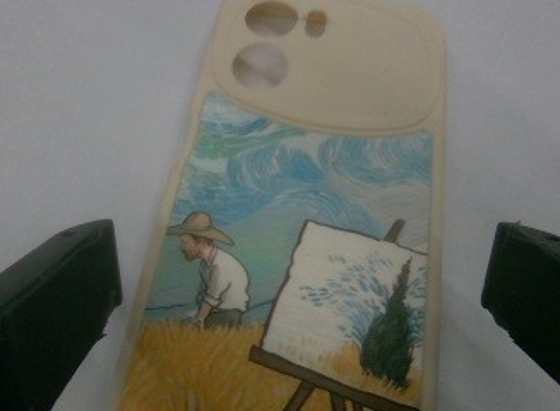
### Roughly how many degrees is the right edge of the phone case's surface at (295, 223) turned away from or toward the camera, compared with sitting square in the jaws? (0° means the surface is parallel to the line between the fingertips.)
1 degree away from the camera

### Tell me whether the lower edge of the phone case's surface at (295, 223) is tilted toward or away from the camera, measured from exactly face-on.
Toward the camera

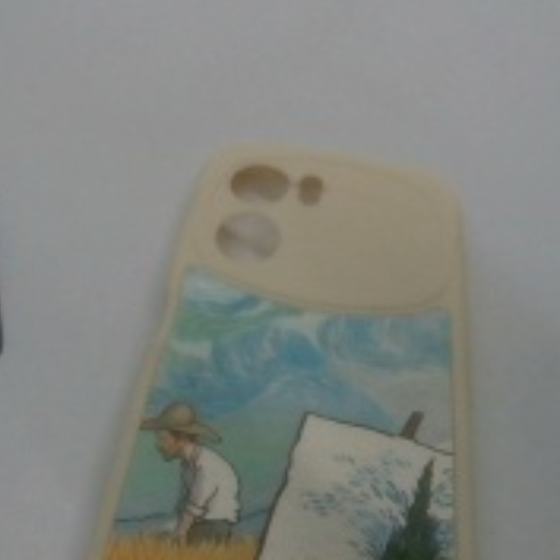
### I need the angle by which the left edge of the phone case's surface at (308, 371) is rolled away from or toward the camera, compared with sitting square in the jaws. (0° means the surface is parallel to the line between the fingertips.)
2 degrees toward the camera

